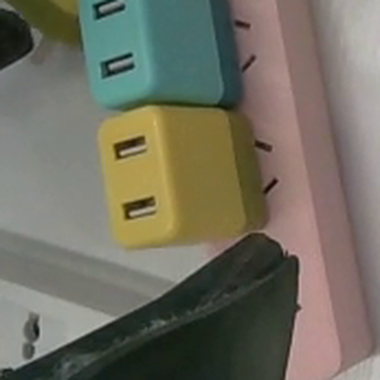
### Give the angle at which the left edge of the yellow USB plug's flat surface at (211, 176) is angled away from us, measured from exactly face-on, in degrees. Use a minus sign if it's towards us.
-52

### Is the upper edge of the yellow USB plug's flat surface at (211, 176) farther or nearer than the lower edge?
farther

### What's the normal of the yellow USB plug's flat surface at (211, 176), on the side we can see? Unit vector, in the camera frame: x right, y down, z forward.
(0.76, -0.19, -0.62)

